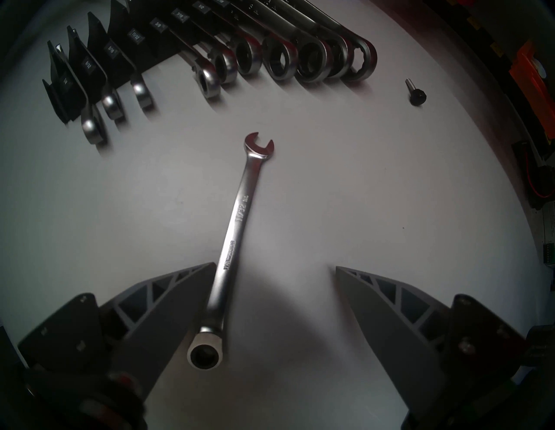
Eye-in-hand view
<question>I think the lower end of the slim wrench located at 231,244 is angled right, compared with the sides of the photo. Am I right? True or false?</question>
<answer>false</answer>
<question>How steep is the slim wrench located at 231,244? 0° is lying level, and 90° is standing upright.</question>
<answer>1 degree</answer>
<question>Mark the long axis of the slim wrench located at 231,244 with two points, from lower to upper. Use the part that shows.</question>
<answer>201,369 and 262,134</answer>
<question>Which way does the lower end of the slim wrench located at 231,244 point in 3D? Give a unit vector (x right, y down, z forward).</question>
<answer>x=-0.21, y=0.94, z=-0.25</answer>
